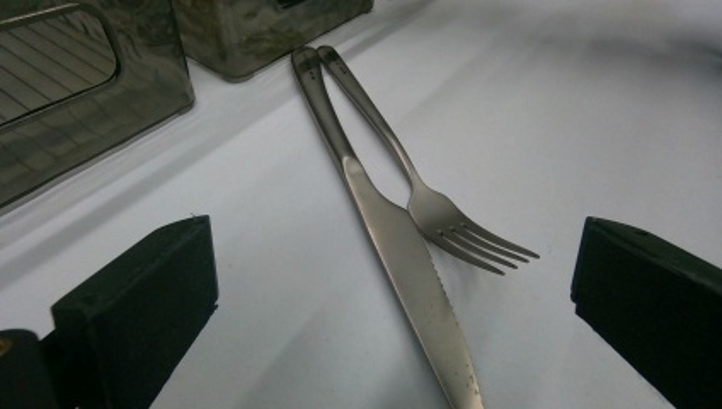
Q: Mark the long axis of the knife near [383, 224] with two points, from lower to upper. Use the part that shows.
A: [482, 408] and [291, 53]
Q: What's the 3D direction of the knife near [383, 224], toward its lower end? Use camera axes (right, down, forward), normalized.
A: [0.39, 0.75, -0.54]
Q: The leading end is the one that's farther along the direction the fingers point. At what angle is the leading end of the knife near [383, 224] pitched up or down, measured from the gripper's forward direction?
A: up by 37 degrees
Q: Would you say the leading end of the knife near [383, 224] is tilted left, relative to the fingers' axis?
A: yes
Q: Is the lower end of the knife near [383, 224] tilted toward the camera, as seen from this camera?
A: yes
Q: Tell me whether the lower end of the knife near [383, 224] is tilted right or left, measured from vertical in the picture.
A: right
